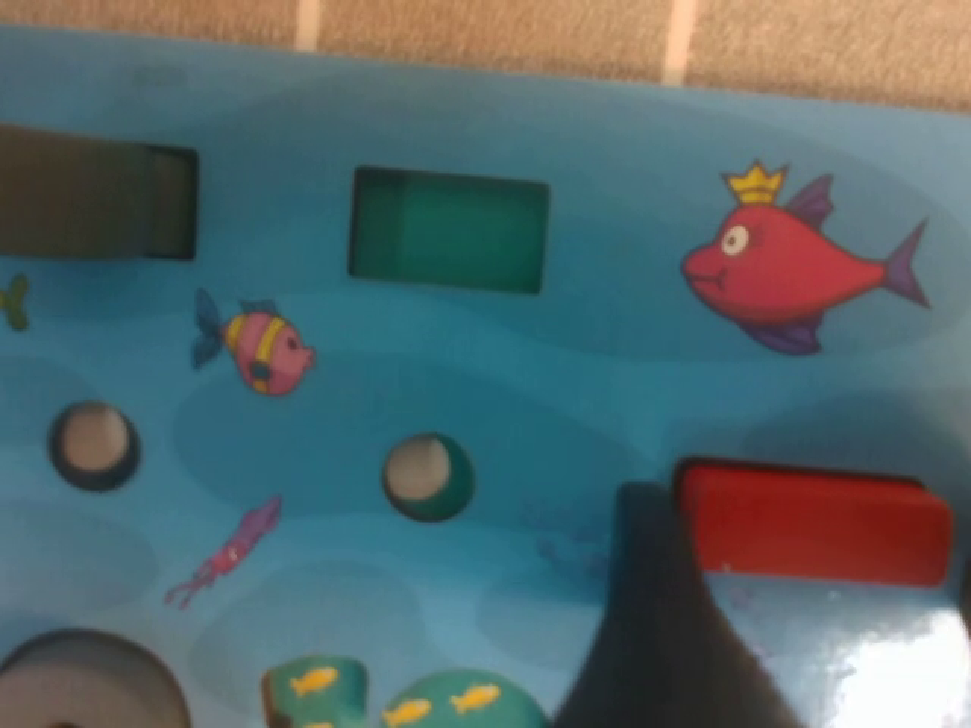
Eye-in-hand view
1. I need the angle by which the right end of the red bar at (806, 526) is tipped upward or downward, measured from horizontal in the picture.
downward by 7 degrees
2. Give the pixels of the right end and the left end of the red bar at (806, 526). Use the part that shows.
(952, 544) and (673, 509)
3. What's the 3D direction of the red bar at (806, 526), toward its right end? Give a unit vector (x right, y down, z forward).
(0.99, 0.11, -0.05)
